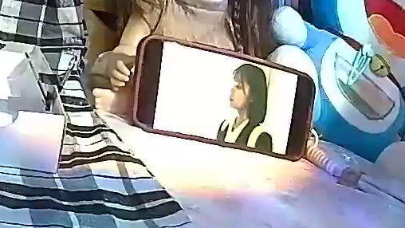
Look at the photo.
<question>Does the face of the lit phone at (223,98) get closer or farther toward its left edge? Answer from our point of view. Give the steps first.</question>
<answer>Normal (right, down, forward): [0.35, 0.11, -0.93]
Result: Closer.</answer>
